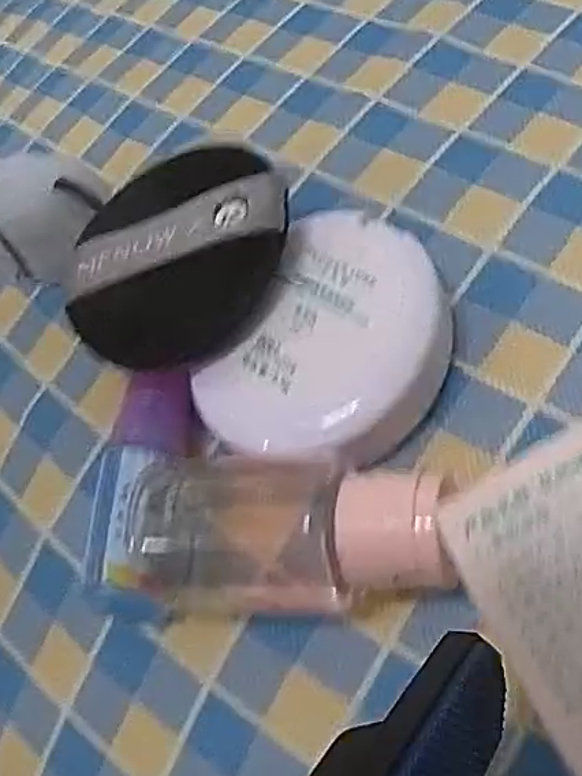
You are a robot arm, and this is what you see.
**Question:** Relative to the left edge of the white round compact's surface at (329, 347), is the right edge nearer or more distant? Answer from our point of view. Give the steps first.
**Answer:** Normal (right, down, forward): [-0.34, -0.41, -0.85]
Result: nearer

